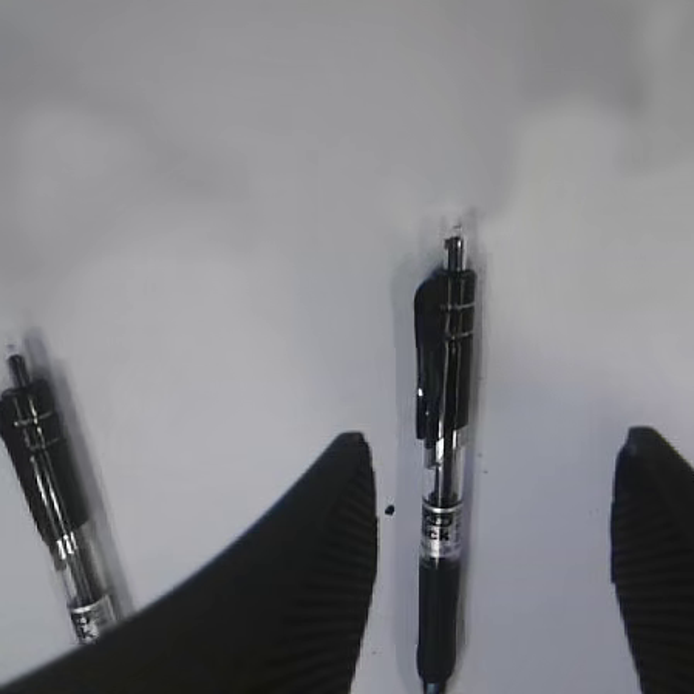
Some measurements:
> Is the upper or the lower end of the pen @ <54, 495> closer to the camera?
The upper end.
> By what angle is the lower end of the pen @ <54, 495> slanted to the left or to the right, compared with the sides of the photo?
18° to the right.
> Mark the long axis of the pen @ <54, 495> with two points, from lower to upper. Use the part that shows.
<101, 637> and <9, 356>
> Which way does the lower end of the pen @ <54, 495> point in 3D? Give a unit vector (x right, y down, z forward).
x=0.20, y=0.94, z=0.28
